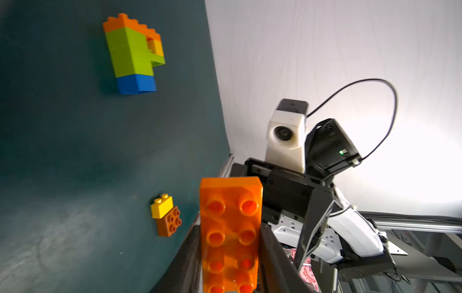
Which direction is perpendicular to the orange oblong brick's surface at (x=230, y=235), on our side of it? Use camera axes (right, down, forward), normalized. (0.06, 0.17, -0.98)
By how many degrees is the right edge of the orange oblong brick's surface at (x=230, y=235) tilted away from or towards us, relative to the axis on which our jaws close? Away from us by 4 degrees
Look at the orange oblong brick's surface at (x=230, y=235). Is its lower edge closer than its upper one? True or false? False
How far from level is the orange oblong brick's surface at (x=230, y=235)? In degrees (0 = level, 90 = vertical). 72 degrees
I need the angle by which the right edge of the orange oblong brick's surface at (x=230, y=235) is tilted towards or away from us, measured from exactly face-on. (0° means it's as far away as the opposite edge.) Away from us by 4 degrees
